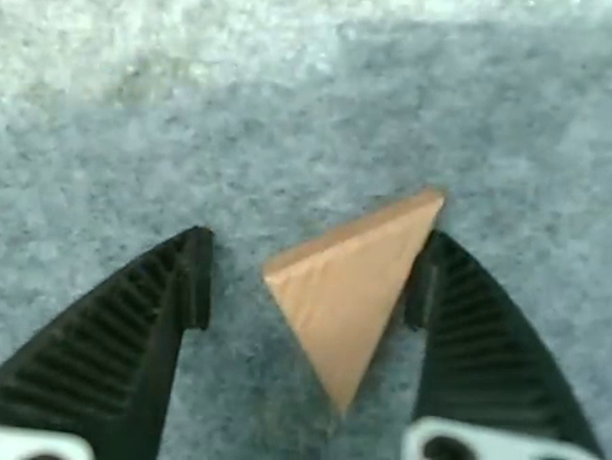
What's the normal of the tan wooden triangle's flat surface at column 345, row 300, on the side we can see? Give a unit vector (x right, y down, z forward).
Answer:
[0.15, 0.46, -0.88]
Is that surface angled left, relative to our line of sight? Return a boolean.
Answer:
False
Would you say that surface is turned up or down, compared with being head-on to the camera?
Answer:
Down.
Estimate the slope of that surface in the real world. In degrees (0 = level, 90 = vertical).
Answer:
8°.
